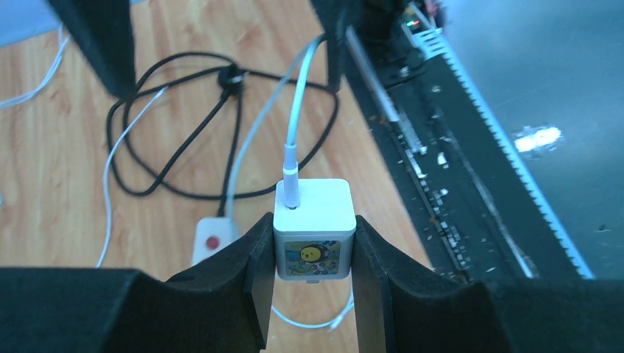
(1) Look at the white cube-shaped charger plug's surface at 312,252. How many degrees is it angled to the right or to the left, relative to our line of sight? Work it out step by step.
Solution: Normal (right, down, forward): (0.00, 0.57, -0.82)
Result: 0°.
